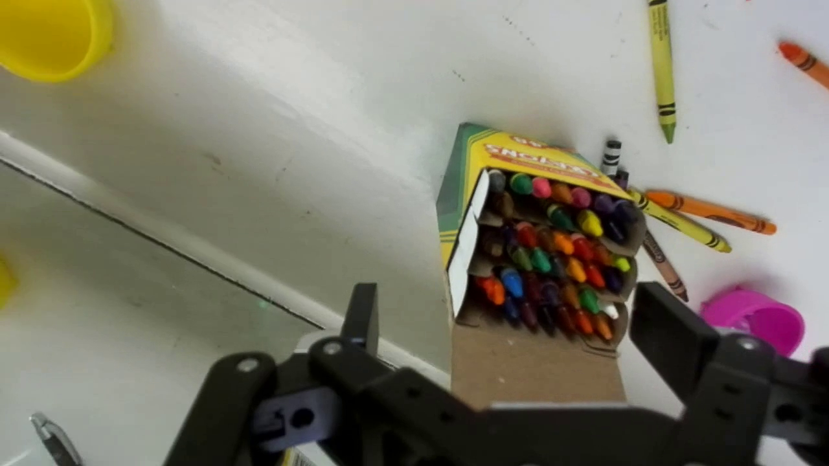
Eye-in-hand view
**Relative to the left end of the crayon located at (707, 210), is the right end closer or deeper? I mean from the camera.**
Deeper.

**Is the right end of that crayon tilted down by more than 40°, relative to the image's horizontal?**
No.

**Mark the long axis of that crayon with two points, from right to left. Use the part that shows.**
(776, 229) and (645, 193)

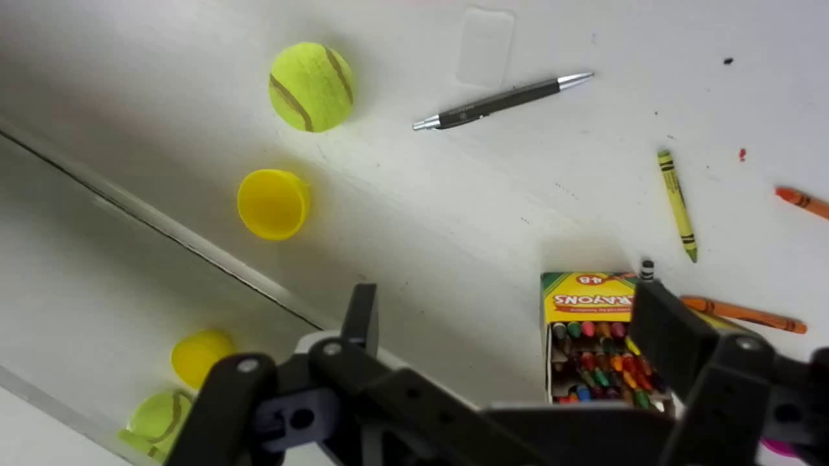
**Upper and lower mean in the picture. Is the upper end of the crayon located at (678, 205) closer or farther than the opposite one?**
Closer.

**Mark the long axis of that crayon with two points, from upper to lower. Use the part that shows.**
(662, 149) and (694, 262)

